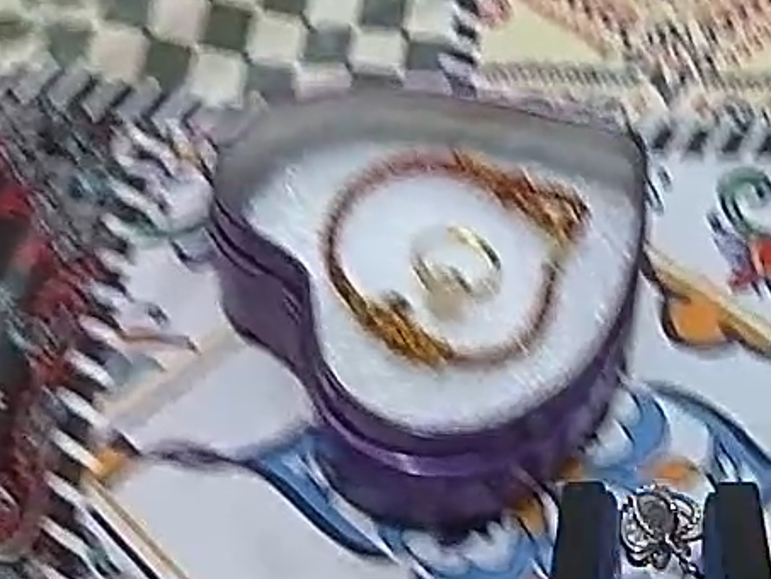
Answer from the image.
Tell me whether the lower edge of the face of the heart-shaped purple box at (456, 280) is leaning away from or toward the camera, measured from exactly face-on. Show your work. Normal (right, down, forward): (0.01, -0.67, -0.75)
Result: toward
